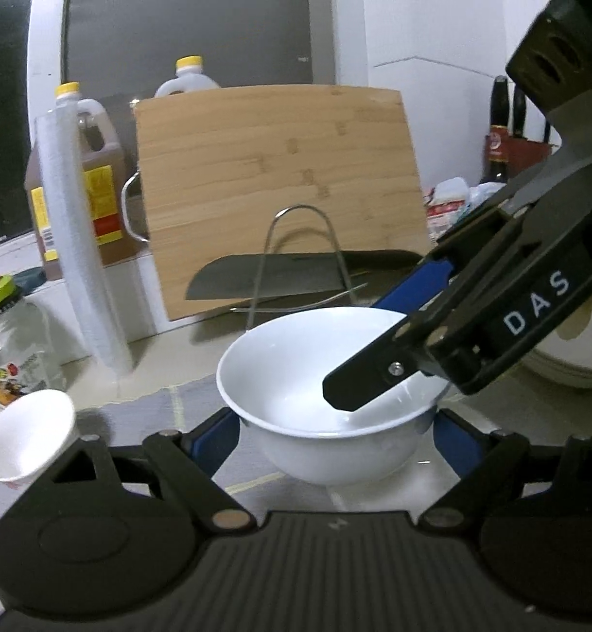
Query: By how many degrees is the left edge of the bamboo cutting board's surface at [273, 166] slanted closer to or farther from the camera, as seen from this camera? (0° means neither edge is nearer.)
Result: Closer to the camera by 18°
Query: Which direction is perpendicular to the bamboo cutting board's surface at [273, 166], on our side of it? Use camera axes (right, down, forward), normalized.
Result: x=0.35, y=0.06, z=-0.94
